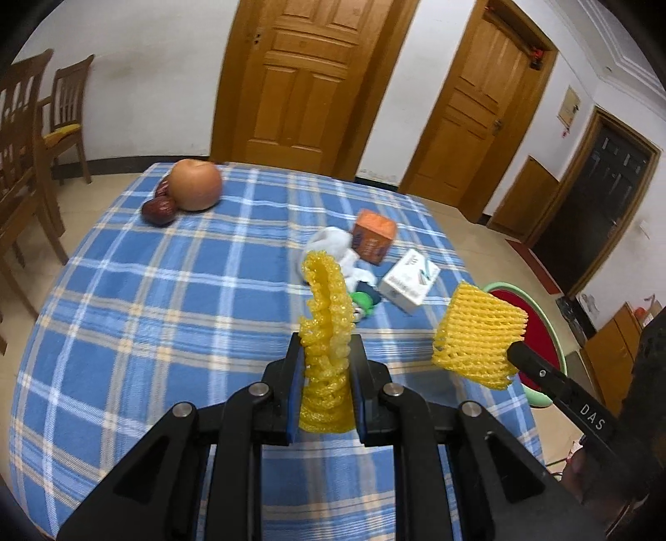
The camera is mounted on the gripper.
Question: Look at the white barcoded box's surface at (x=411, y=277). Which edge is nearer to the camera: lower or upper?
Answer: lower

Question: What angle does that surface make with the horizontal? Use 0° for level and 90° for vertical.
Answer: 1 degree

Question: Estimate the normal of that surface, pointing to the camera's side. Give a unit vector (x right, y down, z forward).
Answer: (0.27, -0.68, -0.68)

